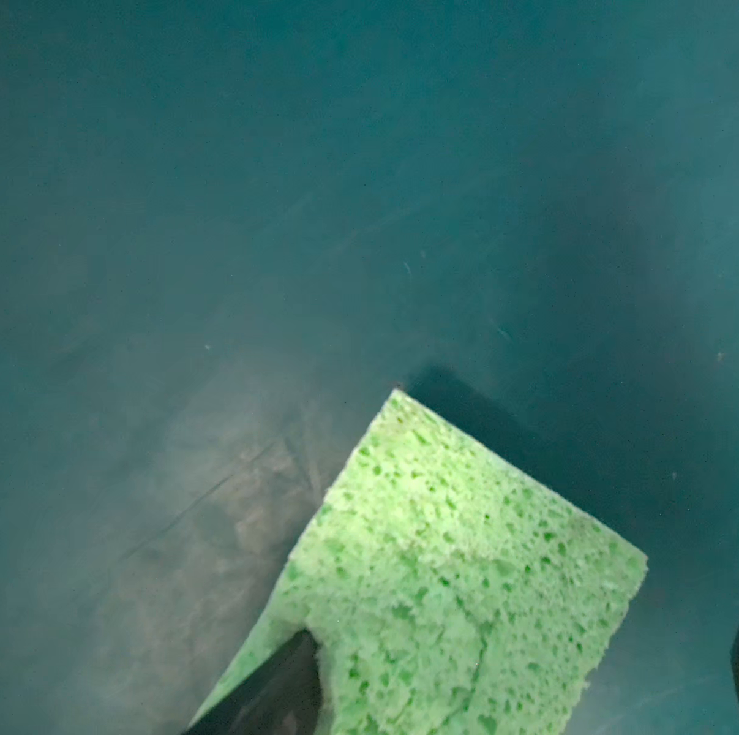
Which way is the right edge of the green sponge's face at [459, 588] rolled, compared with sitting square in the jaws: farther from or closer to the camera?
farther
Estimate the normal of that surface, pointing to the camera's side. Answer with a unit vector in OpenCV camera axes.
x=-0.18, y=-0.17, z=-0.97
